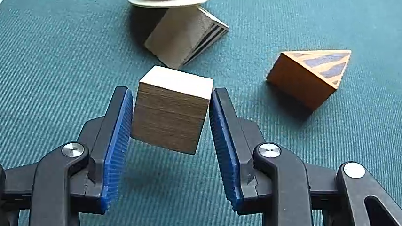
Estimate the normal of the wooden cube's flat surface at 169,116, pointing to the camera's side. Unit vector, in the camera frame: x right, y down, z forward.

(-0.10, 0.38, -0.92)

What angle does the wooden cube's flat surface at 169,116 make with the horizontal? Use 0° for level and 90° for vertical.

51 deg

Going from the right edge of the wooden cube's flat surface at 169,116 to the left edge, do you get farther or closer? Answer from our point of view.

Farther

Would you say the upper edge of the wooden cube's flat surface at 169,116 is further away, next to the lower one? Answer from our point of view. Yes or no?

No

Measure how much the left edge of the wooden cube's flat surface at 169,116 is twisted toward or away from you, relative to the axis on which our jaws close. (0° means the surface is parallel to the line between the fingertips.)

Away by 13 deg

